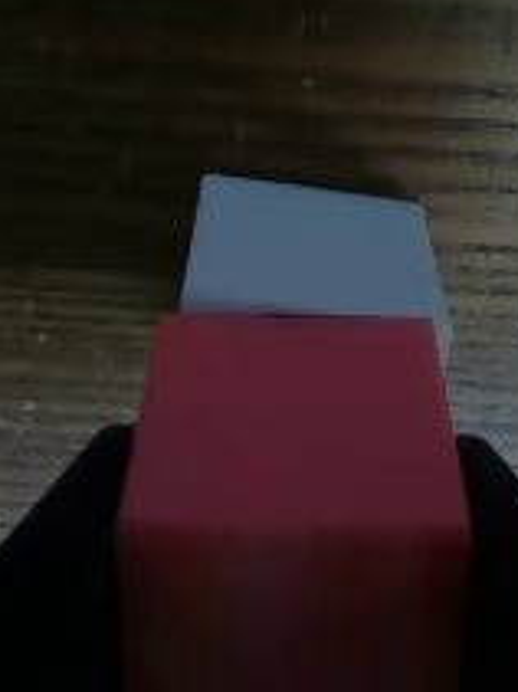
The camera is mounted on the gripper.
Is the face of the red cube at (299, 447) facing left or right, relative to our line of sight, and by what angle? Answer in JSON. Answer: {"direction": "right", "degrees": 2}
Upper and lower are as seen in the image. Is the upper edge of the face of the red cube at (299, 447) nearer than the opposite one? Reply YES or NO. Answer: NO
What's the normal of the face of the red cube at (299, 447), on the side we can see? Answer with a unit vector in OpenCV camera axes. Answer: (0.01, -0.81, -0.58)
